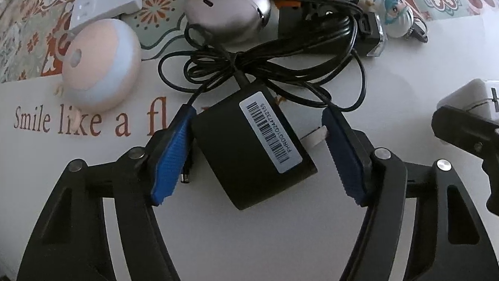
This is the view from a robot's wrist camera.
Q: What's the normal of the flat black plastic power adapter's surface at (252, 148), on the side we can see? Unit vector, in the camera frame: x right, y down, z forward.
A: [-0.12, 0.02, -0.99]
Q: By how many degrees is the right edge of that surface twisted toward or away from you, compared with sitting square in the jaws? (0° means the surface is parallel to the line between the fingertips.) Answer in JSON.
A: {"direction": "toward", "degrees": 5}
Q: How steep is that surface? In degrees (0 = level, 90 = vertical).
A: 9°
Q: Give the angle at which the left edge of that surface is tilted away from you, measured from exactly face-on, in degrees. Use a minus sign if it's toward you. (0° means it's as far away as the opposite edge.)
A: 6
